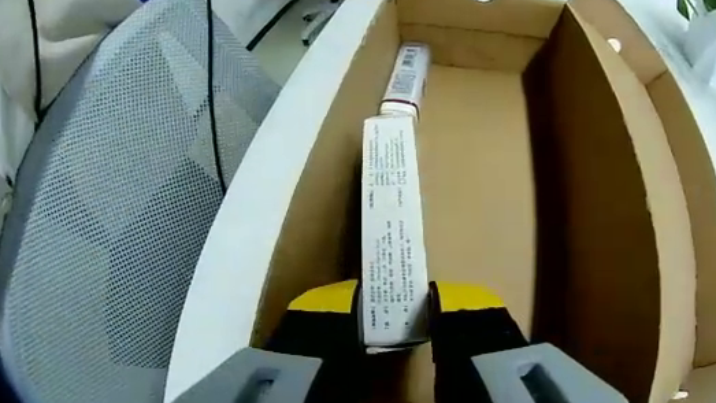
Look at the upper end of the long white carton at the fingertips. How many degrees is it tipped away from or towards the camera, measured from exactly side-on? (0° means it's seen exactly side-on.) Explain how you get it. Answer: Ends: upper (391, 116); lower (394, 346)
Axis, lower to upper (right, down, forward): [0.05, -0.90, 0.43]
Result: 23 degrees away from the camera
